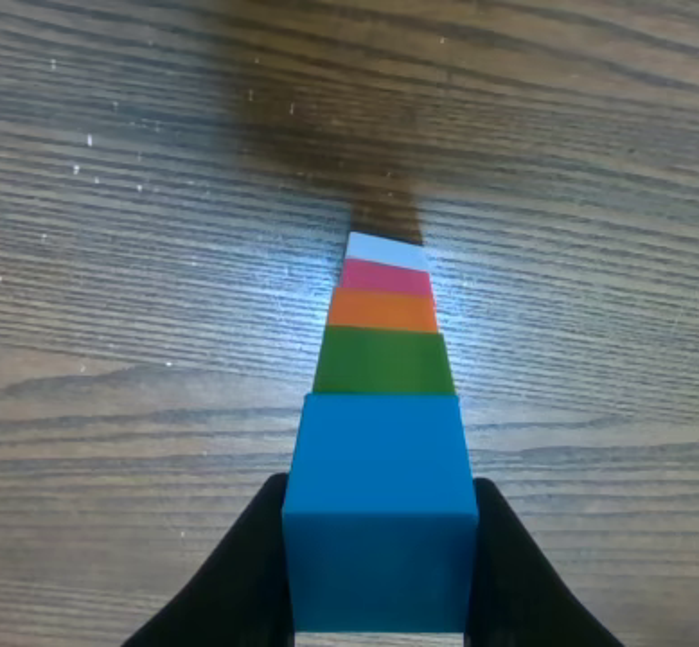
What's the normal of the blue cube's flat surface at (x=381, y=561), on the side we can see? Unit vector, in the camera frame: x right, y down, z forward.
(-0.05, 0.24, -0.97)

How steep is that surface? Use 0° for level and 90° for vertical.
10°

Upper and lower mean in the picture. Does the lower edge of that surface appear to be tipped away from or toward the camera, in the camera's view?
away

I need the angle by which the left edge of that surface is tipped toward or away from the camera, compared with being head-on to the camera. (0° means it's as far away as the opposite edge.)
0°

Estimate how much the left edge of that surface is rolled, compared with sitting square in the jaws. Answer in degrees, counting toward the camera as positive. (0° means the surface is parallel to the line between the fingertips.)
1

